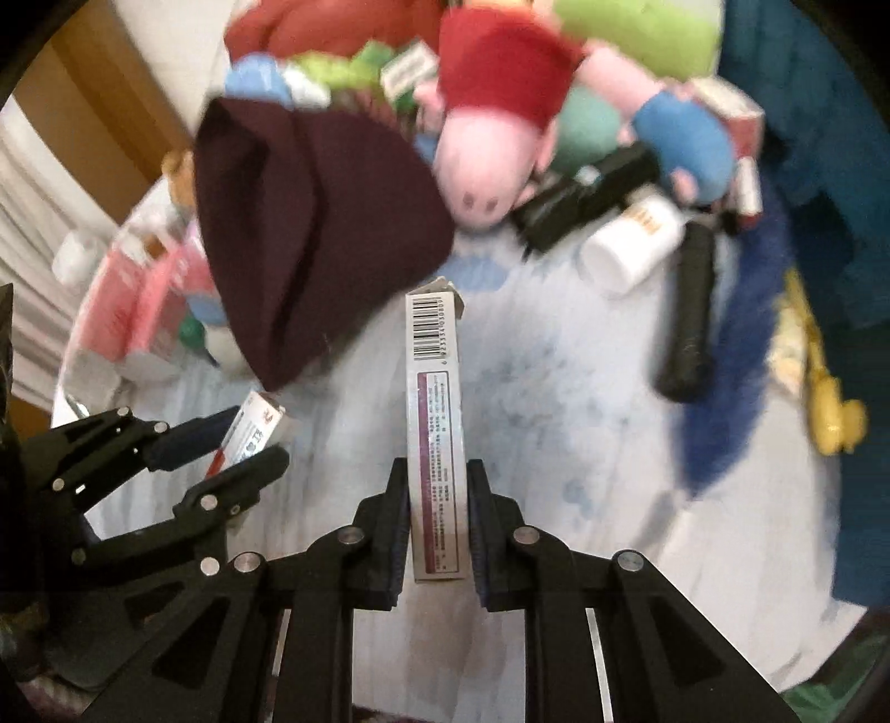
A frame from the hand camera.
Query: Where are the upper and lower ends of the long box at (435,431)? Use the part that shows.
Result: (428,279) and (443,581)
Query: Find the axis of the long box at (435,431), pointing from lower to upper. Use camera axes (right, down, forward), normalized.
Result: [-0.06, -0.93, 0.38]
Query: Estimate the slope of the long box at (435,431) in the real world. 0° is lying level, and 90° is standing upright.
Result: 3°
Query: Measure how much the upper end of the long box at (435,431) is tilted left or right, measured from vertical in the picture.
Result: 3° left
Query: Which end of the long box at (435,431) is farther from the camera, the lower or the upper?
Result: upper
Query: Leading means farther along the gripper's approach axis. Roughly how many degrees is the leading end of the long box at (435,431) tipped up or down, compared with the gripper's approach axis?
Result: 56° up
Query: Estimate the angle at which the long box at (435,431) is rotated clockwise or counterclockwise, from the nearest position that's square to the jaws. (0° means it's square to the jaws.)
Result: 3° counterclockwise
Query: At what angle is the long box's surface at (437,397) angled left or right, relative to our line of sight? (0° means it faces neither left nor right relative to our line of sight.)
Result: 5° left
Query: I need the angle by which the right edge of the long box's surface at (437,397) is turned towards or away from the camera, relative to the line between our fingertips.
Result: 5° towards
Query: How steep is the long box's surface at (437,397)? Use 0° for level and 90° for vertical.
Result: 5°
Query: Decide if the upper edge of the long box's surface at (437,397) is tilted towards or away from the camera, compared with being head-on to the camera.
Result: away
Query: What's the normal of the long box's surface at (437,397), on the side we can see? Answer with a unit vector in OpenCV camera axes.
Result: [-0.06, -0.36, -0.93]
